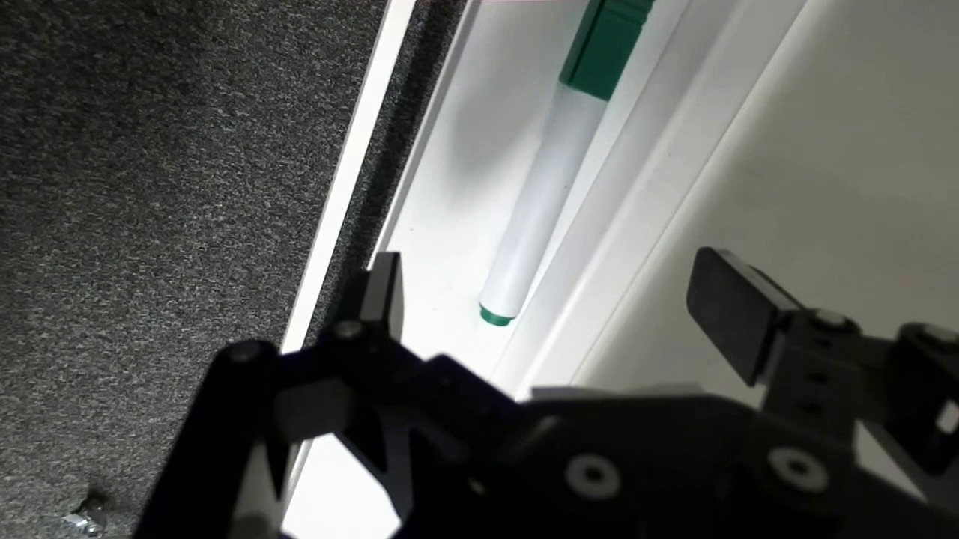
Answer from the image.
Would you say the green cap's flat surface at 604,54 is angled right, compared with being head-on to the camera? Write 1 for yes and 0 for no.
1
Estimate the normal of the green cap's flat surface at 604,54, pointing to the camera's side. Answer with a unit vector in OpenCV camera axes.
[0.08, 0.47, -0.88]
